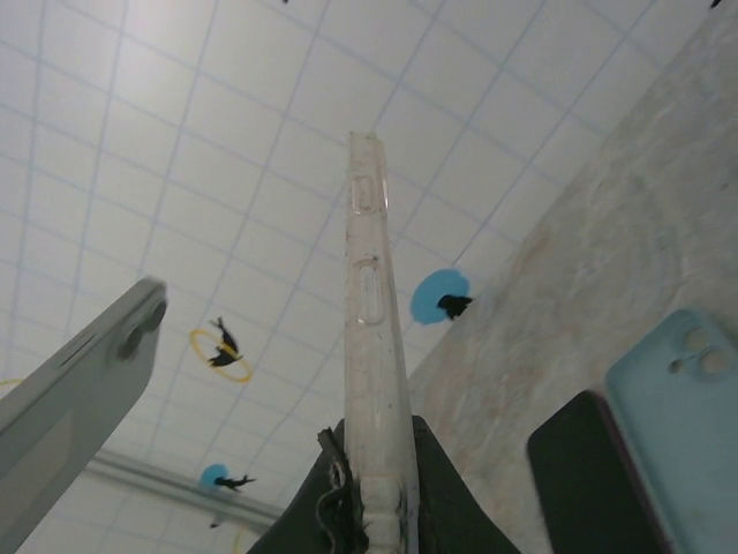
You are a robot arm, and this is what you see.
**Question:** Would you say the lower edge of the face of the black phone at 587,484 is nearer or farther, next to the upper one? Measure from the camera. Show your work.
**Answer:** Normal (right, down, forward): [-0.90, -0.38, -0.21]
Result: nearer

